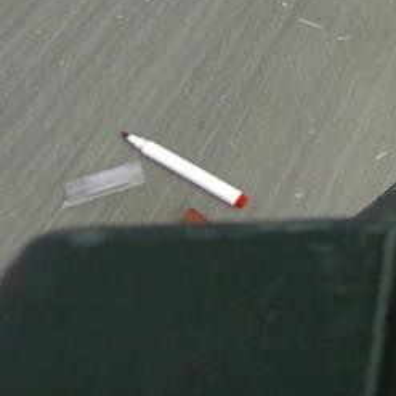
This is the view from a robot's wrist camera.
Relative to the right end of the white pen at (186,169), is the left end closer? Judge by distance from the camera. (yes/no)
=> no
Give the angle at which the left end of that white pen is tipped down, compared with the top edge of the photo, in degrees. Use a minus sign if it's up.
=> -29
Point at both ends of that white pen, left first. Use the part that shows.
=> (122,134) and (246,203)
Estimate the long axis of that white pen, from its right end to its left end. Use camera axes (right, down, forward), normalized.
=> x=-0.82, y=-0.52, z=0.26
